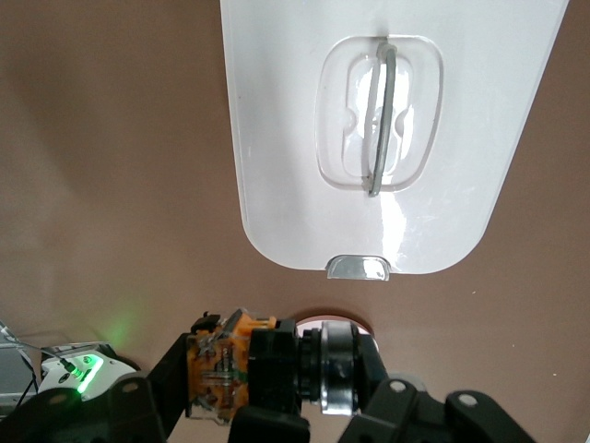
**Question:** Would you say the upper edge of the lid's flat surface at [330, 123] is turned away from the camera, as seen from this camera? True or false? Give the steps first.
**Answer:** Normal (right, down, forward): [-0.06, 0.55, -0.83]
Result: false

